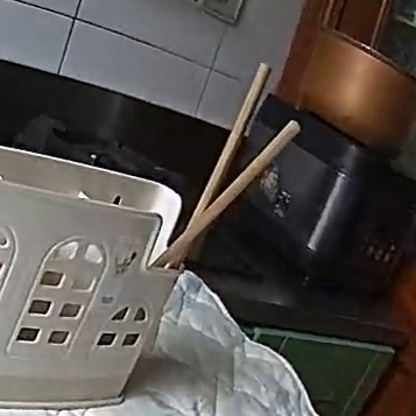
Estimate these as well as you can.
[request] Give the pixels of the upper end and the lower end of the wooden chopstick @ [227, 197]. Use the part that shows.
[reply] [297, 122] and [155, 271]
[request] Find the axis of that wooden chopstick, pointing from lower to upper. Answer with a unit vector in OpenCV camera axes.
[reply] [0.61, -0.61, -0.51]
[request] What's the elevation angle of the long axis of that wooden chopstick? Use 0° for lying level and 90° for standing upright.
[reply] 63 degrees.
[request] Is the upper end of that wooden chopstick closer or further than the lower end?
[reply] Closer.
